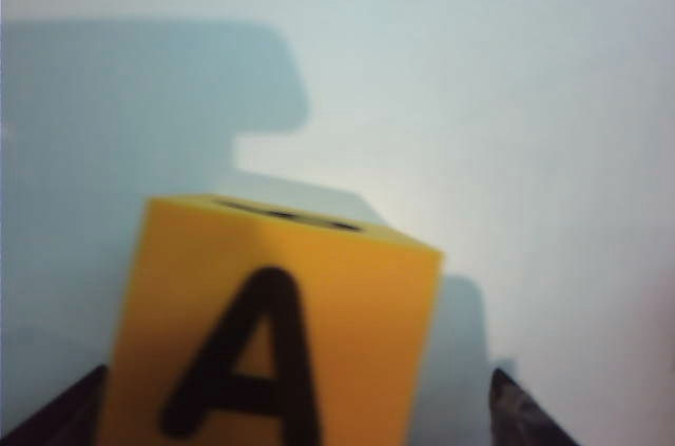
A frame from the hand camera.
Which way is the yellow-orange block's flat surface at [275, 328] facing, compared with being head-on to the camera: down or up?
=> down
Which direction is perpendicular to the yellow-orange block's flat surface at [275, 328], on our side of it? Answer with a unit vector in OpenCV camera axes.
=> [0.06, 0.07, -1.00]
